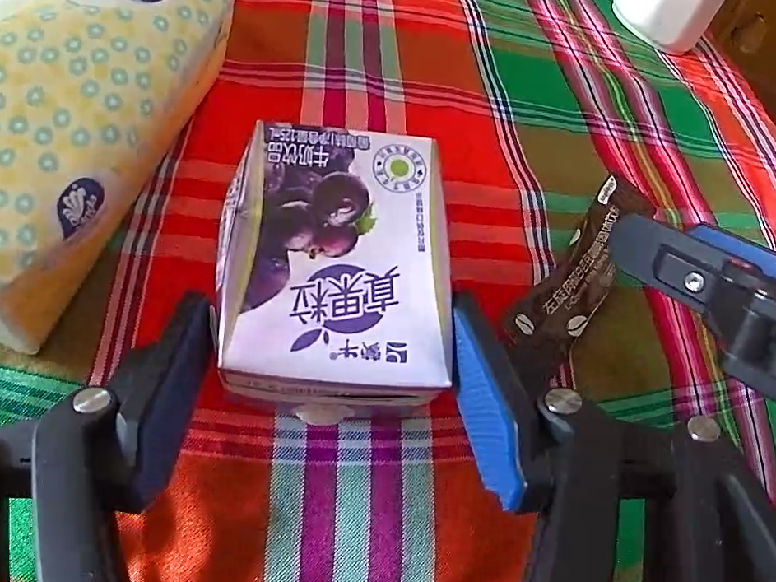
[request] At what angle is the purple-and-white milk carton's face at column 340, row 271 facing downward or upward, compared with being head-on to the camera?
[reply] 22 degrees up
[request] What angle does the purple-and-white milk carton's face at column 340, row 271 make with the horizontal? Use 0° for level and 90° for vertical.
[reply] 7 degrees
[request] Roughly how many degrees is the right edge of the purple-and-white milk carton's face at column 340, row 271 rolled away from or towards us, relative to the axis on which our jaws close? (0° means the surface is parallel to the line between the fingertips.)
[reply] 4 degrees away
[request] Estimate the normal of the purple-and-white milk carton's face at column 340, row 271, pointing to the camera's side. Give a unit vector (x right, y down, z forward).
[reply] (0.20, -0.34, -0.92)
